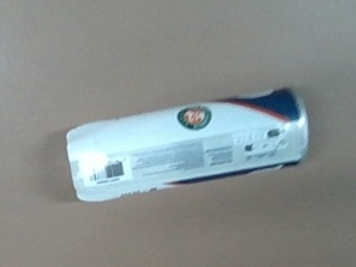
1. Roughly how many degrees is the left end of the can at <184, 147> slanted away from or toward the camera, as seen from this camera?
8 degrees toward
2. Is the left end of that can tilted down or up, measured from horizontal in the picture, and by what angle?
12 degrees down
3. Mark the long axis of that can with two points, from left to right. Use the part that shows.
<70, 170> and <308, 122>
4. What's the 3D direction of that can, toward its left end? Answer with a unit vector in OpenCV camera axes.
x=-0.97, y=0.19, z=-0.12
